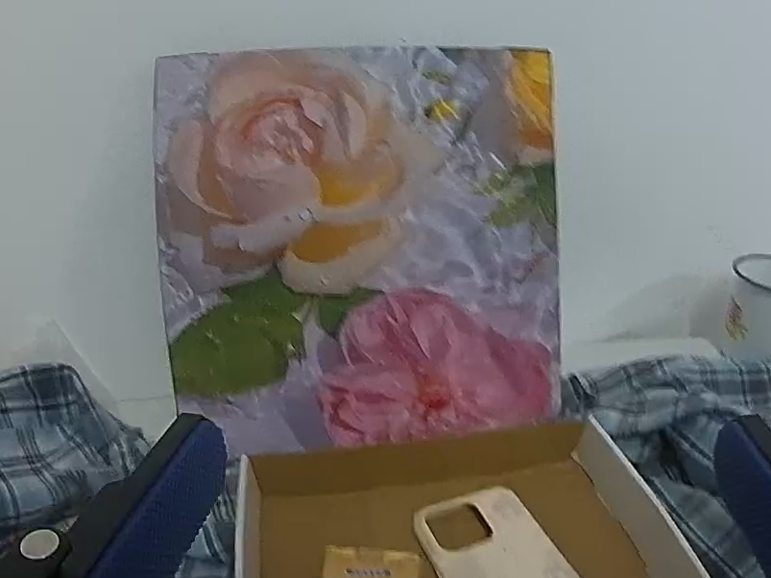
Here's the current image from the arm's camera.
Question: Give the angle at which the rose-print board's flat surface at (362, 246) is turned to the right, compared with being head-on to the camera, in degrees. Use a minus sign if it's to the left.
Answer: 4

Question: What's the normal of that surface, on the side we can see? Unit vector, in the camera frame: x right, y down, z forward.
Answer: [0.12, 0.12, -0.99]

